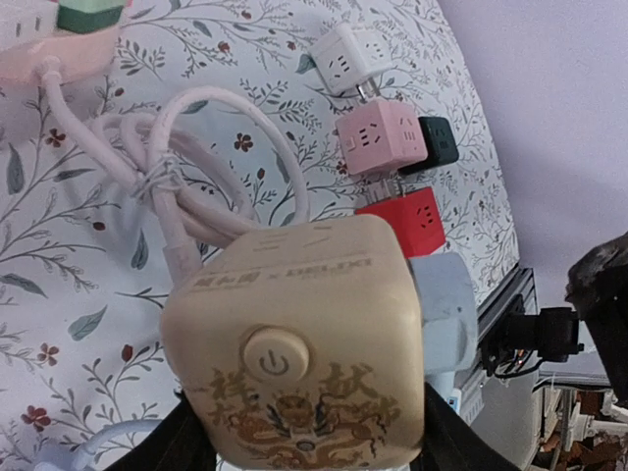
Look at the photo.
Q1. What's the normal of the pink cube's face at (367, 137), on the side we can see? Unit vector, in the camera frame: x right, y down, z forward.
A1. x=-0.73, y=0.22, z=-0.64

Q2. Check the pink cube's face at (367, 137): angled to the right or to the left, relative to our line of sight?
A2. to the left

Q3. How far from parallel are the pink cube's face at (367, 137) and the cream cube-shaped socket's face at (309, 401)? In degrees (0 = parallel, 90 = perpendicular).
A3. 44 degrees

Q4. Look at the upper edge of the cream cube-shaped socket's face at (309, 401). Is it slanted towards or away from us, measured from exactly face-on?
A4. towards us

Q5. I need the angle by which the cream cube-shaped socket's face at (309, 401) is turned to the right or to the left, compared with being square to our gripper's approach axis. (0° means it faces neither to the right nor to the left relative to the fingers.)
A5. to the left by 4 degrees

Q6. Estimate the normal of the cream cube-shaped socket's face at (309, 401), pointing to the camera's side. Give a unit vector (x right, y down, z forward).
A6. x=-0.06, y=0.22, z=-0.97

